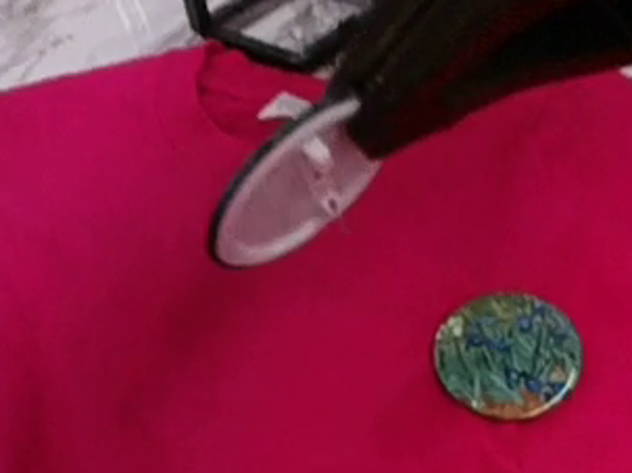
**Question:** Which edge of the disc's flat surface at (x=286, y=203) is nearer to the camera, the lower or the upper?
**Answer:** upper

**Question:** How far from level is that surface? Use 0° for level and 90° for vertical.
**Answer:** 86°

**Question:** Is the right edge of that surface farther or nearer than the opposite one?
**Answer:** farther

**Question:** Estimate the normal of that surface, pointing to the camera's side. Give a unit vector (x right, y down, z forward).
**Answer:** [0.50, 0.61, -0.62]

